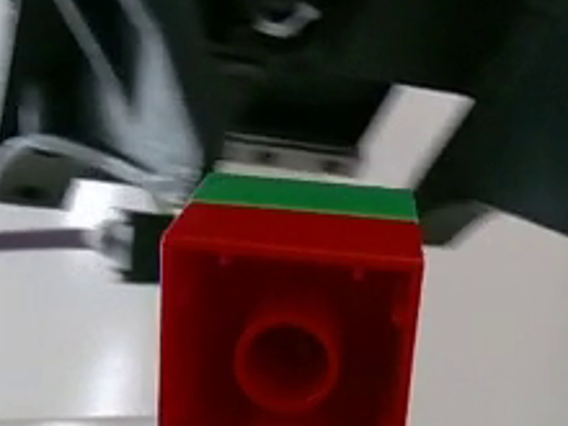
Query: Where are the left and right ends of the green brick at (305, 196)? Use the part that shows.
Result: (193, 186) and (418, 206)
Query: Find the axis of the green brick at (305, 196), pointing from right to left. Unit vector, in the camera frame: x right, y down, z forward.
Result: (-0.99, -0.08, 0.10)
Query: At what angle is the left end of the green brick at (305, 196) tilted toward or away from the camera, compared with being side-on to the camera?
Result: 4 degrees away
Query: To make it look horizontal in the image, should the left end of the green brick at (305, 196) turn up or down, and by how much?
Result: turn it 5 degrees down
